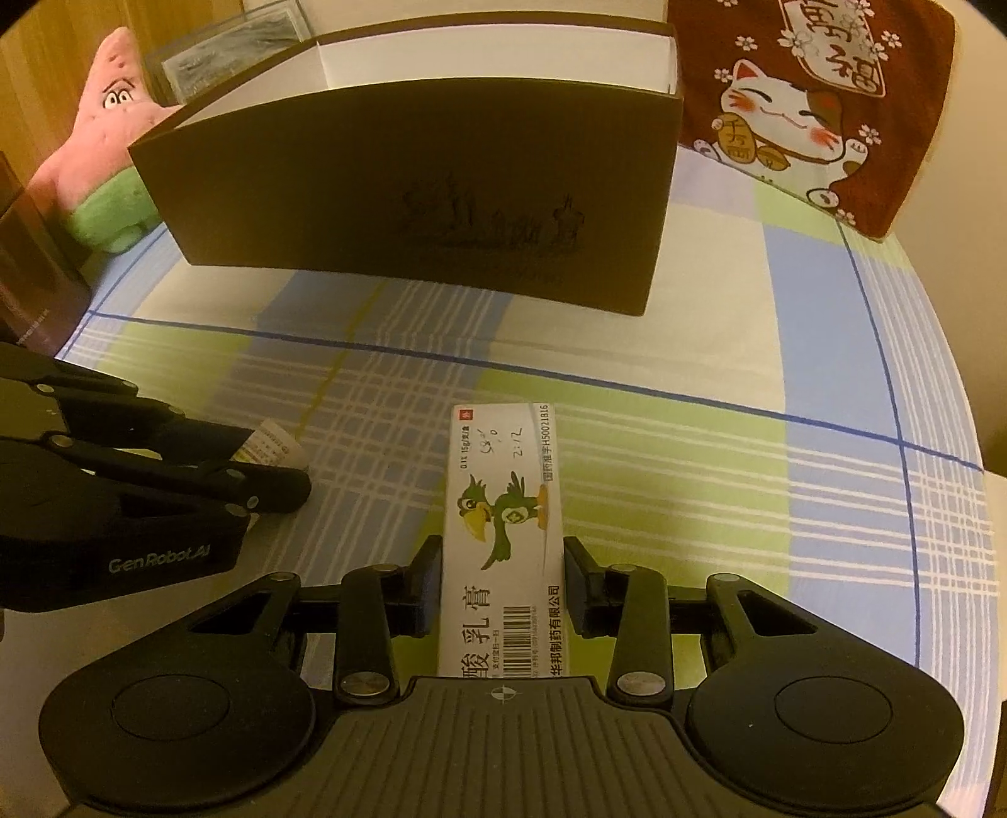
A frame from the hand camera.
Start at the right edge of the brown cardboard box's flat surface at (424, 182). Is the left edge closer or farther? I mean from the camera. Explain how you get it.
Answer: Normal (right, down, forward): [-0.29, 0.82, -0.50]
Result: Farther
